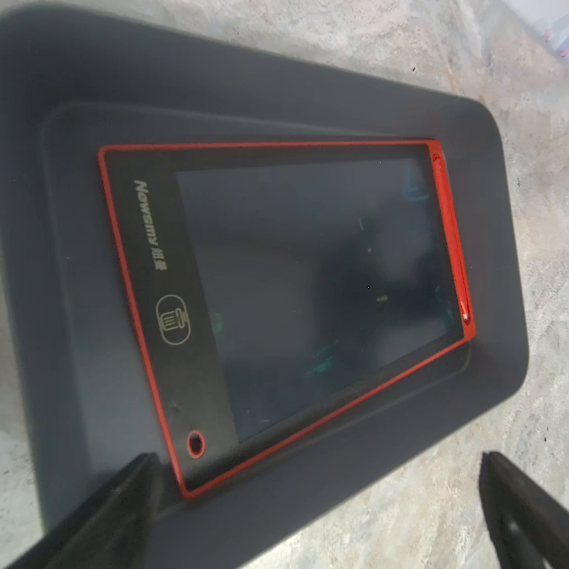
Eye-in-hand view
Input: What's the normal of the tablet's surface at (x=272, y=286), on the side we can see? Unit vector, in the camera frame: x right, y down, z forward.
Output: (0.43, -0.03, -0.90)
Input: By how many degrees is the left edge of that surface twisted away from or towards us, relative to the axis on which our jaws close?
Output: 32 deg towards
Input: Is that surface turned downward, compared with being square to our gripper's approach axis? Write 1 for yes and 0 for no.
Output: 0
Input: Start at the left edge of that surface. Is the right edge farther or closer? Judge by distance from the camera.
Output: farther
